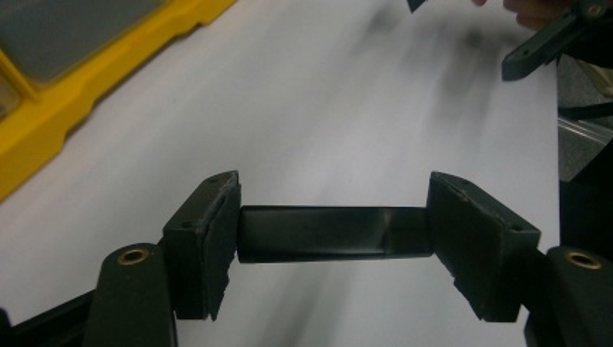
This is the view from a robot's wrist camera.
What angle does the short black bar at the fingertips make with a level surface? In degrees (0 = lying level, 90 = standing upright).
4 degrees
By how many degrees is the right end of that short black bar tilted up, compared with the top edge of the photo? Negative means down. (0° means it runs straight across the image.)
1
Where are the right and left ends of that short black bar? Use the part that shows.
(x=430, y=233) and (x=237, y=235)
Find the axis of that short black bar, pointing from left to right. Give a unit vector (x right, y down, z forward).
x=1.00, y=0.00, z=0.06
